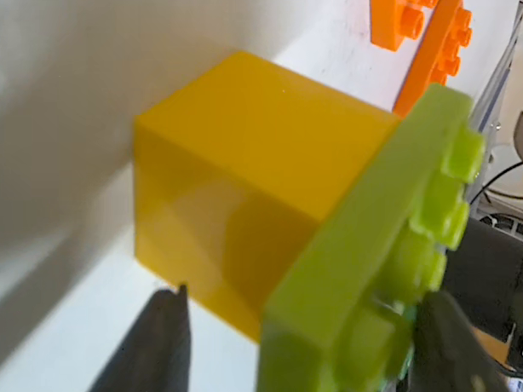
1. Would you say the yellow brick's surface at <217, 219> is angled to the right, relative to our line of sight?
No
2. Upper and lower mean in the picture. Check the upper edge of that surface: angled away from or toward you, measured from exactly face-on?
Toward me
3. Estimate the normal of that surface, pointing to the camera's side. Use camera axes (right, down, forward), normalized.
(-0.53, 0.51, -0.68)
